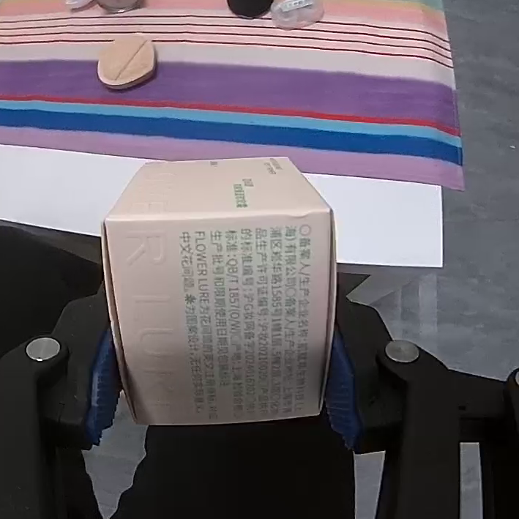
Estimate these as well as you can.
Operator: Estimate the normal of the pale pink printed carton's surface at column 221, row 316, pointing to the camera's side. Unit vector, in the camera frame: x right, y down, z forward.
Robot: [0.10, 0.35, -0.93]
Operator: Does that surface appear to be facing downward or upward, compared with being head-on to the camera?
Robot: down
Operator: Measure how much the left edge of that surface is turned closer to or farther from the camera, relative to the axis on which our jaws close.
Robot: 0 degrees
